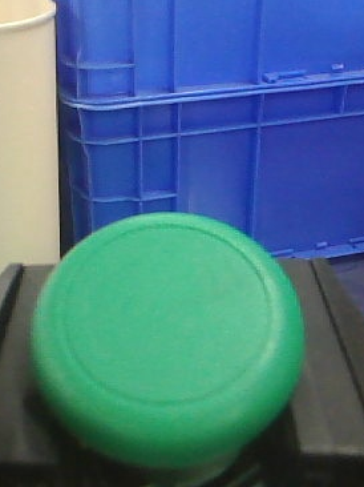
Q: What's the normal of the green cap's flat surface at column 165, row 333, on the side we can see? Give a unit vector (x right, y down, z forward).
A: [-0.01, -0.66, -0.75]
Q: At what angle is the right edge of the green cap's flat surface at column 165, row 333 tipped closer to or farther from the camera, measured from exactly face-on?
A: closer by 2°
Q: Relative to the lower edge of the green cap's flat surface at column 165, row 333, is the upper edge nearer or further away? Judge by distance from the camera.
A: further away
